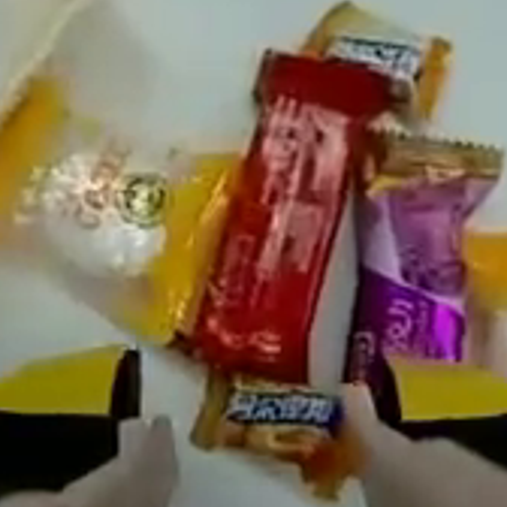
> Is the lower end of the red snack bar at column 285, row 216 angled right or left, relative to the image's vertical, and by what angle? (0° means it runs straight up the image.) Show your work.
Ends: lower column 239, row 374; upper column 329, row 56
Result: Left by 16°
